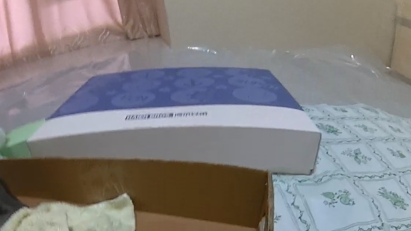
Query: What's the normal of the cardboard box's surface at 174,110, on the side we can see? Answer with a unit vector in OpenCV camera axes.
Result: (-0.03, -0.91, -0.41)
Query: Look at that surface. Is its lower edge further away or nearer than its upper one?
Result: nearer
